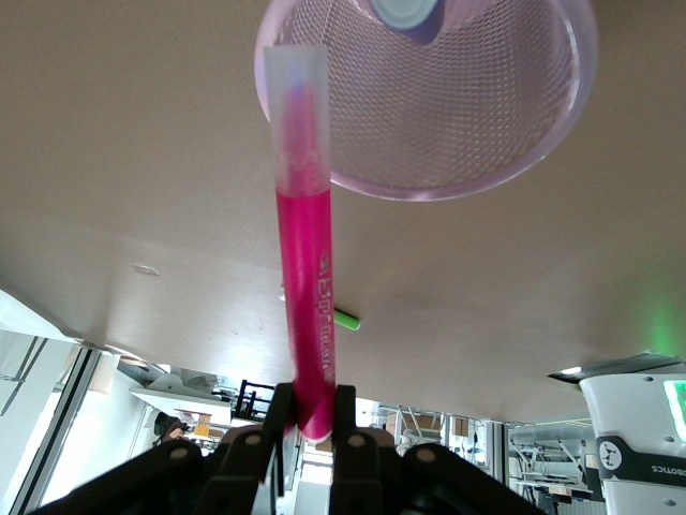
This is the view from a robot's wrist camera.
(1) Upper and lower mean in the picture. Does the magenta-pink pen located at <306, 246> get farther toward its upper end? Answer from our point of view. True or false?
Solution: false
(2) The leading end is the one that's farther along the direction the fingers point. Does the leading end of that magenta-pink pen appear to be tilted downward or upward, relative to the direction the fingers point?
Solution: downward
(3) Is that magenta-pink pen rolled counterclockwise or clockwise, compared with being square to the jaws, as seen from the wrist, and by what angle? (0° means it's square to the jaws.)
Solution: 0 degrees
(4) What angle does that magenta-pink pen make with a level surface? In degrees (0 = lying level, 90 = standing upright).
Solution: 32 degrees
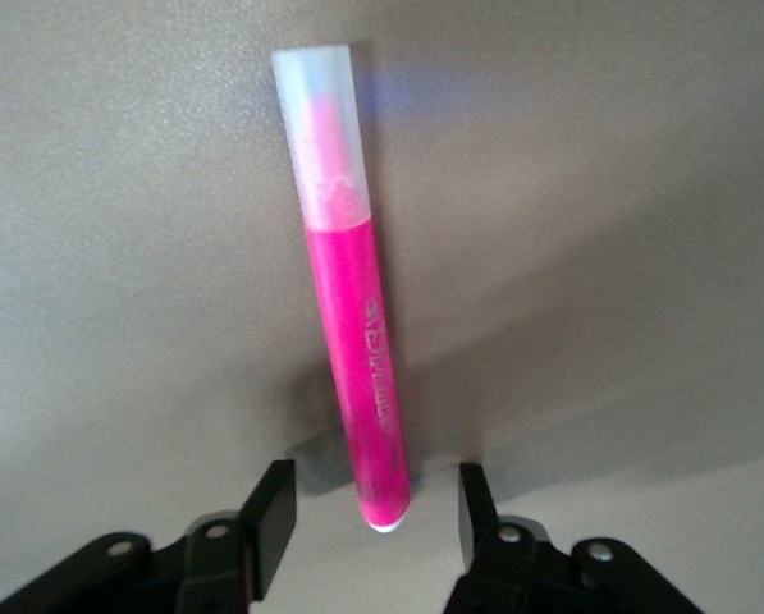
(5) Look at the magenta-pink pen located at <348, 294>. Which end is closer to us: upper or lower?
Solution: the upper end
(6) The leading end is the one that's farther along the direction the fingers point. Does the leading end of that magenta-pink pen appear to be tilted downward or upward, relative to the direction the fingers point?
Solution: downward
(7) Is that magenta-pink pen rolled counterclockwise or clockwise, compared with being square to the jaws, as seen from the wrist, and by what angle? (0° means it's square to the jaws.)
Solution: counterclockwise by 5 degrees
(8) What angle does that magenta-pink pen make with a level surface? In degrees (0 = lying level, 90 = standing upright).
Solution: 2 degrees
